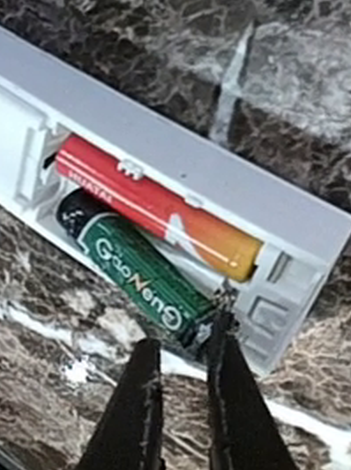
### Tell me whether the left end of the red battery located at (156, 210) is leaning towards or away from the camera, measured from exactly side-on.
Away.

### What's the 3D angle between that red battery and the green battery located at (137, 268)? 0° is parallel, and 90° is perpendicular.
13°.

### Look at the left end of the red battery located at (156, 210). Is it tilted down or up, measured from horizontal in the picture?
Up.

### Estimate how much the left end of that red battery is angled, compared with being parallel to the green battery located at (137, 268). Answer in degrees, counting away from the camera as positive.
-9

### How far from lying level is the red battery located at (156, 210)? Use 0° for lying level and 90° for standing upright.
2°.

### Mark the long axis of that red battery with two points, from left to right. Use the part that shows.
(60, 149) and (254, 268)

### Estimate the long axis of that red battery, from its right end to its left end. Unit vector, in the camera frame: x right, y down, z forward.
(-0.81, -0.50, 0.29)

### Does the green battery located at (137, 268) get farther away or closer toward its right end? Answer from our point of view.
Closer.

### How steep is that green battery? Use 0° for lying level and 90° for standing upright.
15°.

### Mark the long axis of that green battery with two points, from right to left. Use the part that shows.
(210, 338) and (66, 196)

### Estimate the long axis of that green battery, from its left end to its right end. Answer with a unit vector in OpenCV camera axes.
(0.67, 0.61, -0.43)

